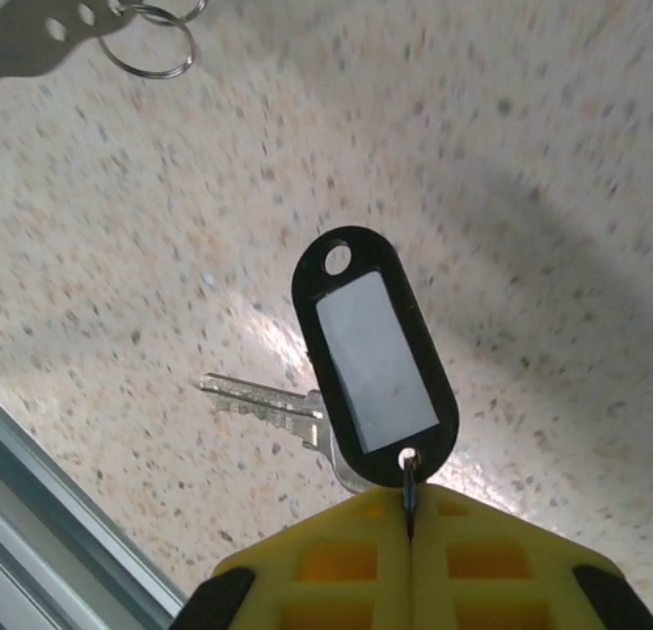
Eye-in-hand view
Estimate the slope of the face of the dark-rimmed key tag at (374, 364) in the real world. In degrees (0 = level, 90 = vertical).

12 degrees

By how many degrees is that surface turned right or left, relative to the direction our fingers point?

15 degrees left

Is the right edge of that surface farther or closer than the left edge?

closer

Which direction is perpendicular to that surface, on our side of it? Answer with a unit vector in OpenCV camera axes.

[-0.38, -0.12, -0.92]

